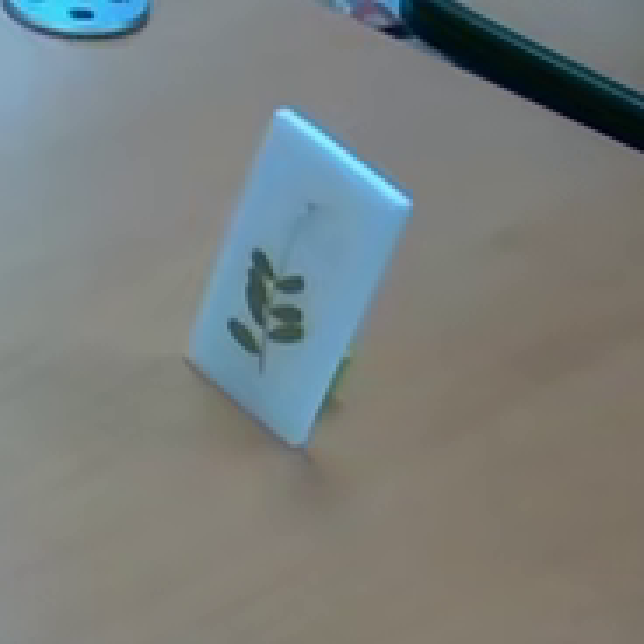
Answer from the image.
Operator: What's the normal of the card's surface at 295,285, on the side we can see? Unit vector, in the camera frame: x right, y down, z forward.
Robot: [-0.63, 0.07, -0.77]
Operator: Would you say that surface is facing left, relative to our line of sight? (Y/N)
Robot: Y
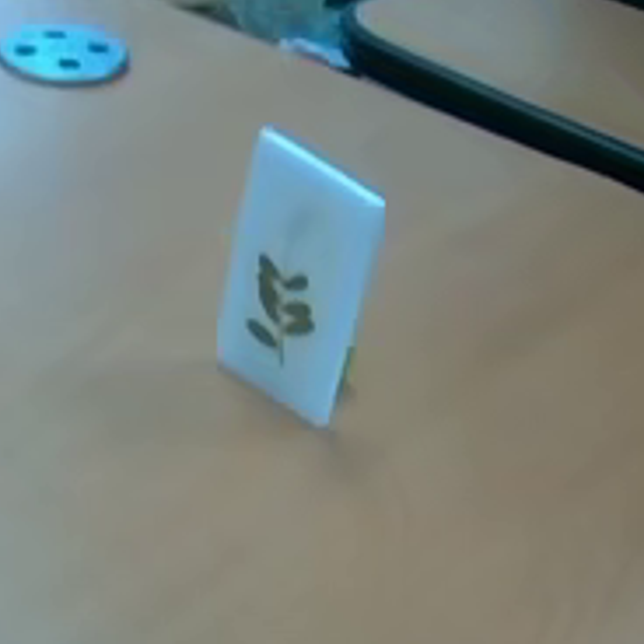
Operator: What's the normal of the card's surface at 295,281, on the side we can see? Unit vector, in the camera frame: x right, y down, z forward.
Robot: [-0.62, 0.16, -0.77]
